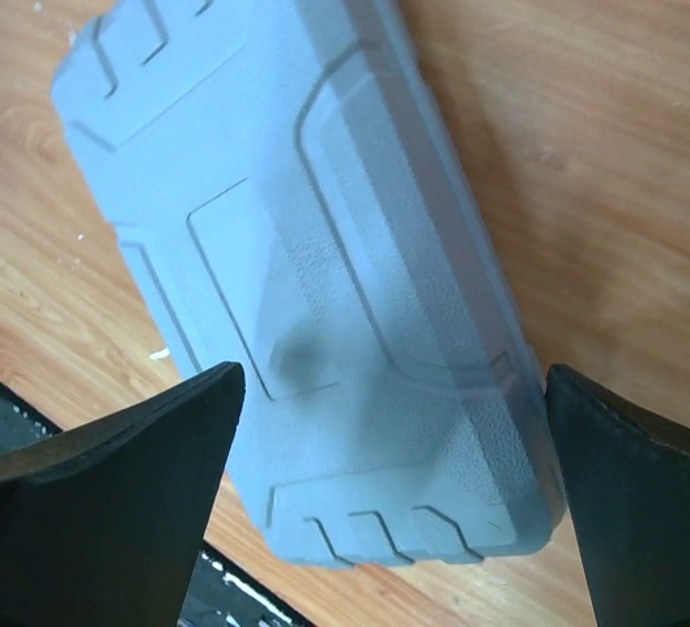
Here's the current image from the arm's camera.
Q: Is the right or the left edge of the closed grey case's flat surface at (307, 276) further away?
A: Left.
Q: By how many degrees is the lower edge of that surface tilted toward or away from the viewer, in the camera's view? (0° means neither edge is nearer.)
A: 16° away.
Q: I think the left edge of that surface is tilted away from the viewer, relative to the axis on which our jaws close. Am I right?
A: Yes.
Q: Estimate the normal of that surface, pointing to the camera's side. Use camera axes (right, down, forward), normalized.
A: [-0.54, 0.28, -0.79]
